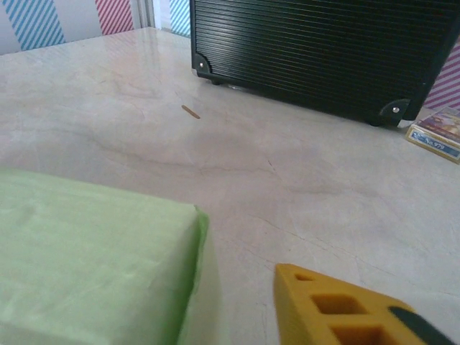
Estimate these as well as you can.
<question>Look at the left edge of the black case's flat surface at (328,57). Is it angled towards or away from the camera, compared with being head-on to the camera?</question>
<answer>away</answer>
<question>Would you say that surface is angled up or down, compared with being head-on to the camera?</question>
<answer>down</answer>
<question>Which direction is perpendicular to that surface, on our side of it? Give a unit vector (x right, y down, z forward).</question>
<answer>[-0.46, 0.60, -0.66]</answer>
